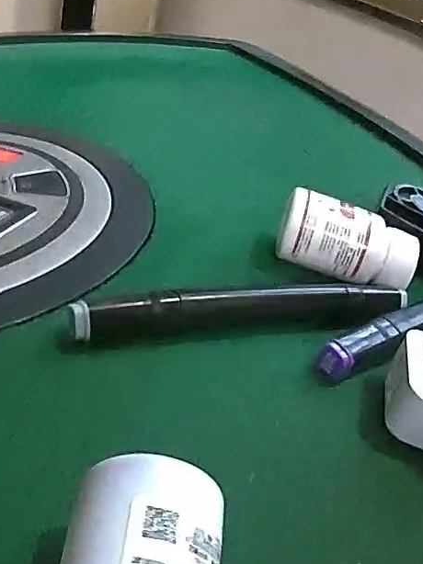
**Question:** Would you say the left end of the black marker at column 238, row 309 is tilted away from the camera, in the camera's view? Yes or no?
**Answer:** no

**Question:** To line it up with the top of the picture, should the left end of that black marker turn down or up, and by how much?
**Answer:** turn it 4 deg up

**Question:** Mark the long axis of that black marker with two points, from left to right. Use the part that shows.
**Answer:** column 71, row 325 and column 406, row 302

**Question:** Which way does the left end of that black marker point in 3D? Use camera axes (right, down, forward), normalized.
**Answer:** [-0.90, 0.06, -0.44]

